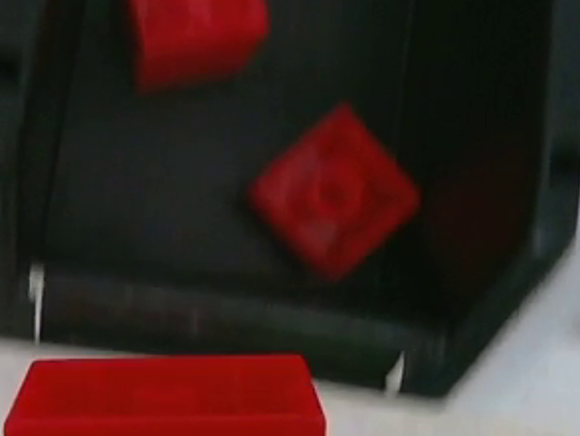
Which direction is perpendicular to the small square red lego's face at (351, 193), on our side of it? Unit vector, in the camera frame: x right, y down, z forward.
(0.13, 0.10, -0.99)
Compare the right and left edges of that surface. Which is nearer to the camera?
the left edge
